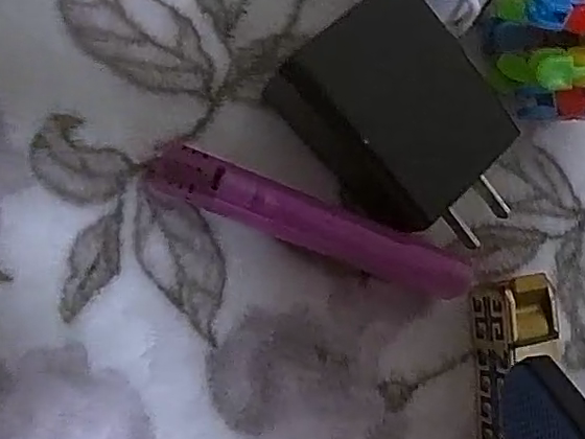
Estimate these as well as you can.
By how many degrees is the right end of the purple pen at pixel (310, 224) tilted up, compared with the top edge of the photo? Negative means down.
-22

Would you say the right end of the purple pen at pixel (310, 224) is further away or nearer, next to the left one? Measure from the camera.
Further away.

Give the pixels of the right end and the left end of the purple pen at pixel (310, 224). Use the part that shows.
(469, 288) and (151, 158)

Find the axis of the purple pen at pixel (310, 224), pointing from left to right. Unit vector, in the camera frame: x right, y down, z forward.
x=0.90, y=0.37, z=0.23

